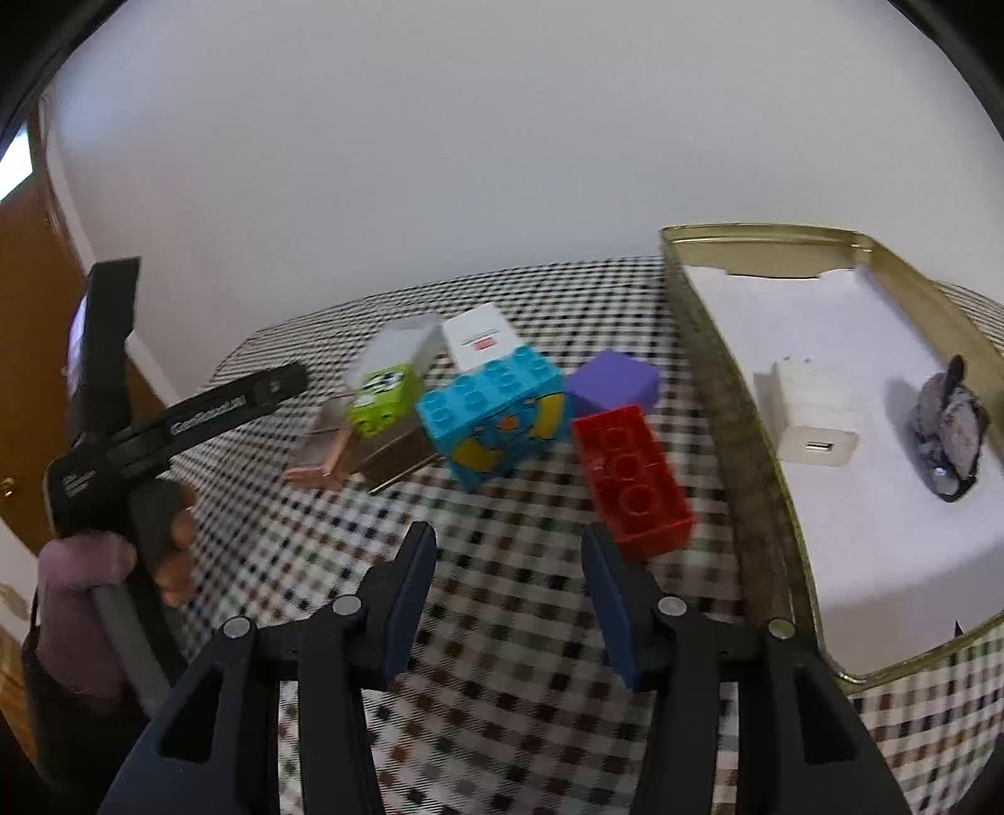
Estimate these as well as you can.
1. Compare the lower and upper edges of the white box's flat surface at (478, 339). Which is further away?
Upper
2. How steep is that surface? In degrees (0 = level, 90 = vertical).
4°
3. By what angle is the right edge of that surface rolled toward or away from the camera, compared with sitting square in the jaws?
Toward by 12°
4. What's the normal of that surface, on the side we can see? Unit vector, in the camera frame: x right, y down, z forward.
x=-0.21, y=-0.73, z=-0.66
